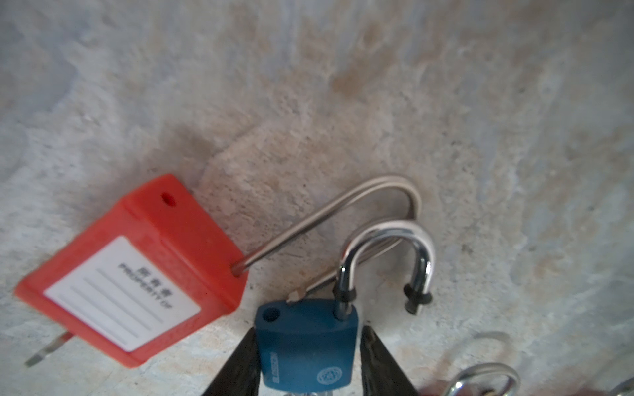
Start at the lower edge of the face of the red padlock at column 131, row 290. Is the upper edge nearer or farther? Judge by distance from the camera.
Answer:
Nearer.
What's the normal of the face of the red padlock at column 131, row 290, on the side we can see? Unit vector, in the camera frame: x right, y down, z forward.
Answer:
[0.09, 0.37, -0.92]
